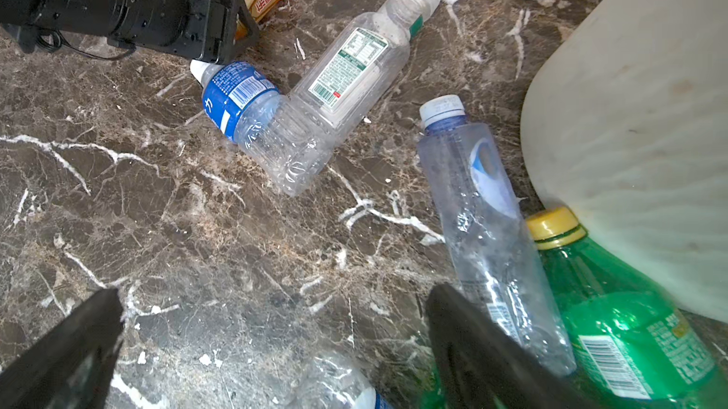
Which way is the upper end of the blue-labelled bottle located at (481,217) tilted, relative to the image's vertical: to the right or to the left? to the left
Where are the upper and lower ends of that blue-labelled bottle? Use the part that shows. (433,99) and (544,377)
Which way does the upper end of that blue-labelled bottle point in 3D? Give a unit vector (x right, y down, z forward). [-0.26, -0.96, 0.08]
